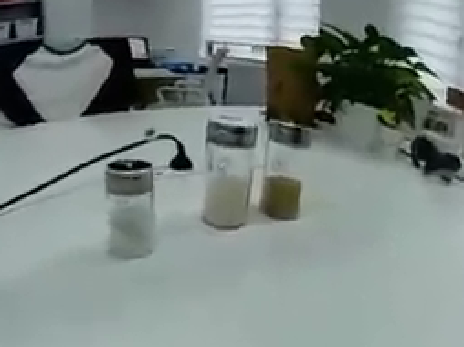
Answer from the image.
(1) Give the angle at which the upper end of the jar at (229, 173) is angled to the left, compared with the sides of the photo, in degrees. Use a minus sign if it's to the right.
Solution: -4
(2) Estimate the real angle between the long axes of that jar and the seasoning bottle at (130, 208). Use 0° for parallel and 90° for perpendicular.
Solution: 1°
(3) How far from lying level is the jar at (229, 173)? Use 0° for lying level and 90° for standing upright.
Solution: 89°
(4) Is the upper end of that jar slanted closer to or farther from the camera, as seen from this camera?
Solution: closer to the camera
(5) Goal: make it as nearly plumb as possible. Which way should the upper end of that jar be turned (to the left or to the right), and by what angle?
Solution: turn it 1° to the right
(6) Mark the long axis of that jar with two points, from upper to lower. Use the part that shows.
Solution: (232, 117) and (224, 228)
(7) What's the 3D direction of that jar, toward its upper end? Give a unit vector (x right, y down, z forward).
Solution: [0.09, -0.95, -0.30]
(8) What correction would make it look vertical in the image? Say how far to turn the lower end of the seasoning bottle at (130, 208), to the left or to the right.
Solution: turn it 3° to the left
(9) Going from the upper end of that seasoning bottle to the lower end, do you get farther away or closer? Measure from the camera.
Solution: farther away
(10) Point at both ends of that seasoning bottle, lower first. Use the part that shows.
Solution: (133, 258) and (128, 159)
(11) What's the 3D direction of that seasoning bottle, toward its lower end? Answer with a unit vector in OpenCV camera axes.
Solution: [-0.08, 0.95, 0.30]
